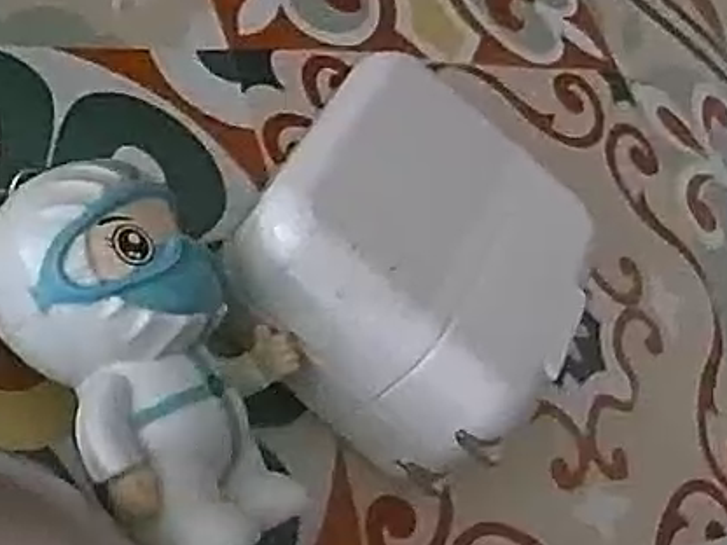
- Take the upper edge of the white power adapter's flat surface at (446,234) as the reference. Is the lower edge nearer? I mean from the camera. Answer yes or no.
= yes
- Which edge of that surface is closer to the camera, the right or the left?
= the left edge
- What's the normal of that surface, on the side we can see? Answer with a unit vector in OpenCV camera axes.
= [0.46, -0.45, -0.76]
